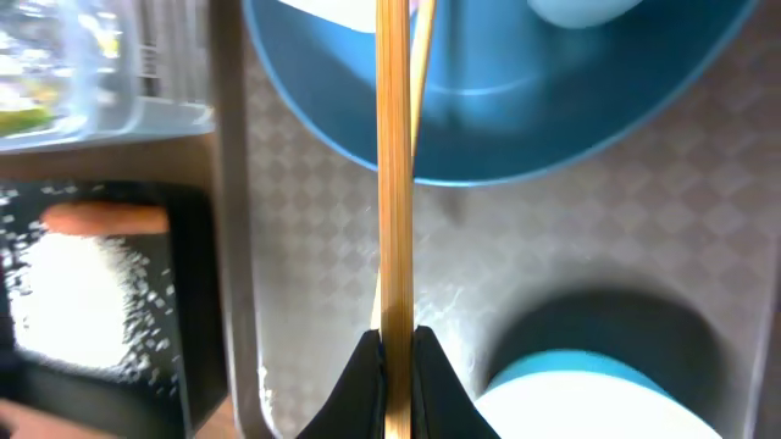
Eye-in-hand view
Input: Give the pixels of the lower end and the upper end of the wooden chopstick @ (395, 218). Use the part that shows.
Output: (399, 438) and (391, 0)
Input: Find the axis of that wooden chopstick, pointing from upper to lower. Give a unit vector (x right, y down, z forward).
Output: [0.02, 1.00, 0.02]
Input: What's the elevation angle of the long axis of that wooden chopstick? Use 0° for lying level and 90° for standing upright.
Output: 7 degrees
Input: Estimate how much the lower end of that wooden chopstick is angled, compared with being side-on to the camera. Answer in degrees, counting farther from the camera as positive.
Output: 2
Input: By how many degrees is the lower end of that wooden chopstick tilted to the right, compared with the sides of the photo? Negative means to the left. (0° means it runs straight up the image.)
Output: 1
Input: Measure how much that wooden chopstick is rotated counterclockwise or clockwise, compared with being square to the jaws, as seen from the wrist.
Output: 2 degrees CCW
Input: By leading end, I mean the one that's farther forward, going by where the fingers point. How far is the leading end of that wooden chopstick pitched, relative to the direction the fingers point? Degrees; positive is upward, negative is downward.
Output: 67
